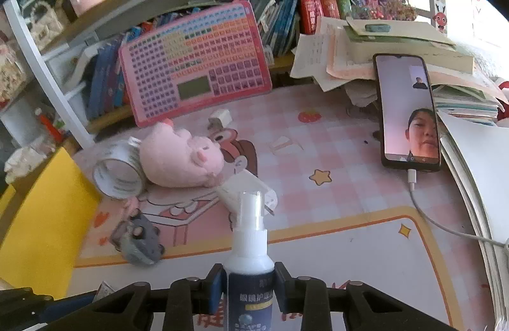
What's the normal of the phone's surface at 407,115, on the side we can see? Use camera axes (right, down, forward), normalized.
(-0.45, -0.23, -0.86)
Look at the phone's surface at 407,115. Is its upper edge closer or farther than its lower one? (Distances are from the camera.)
farther
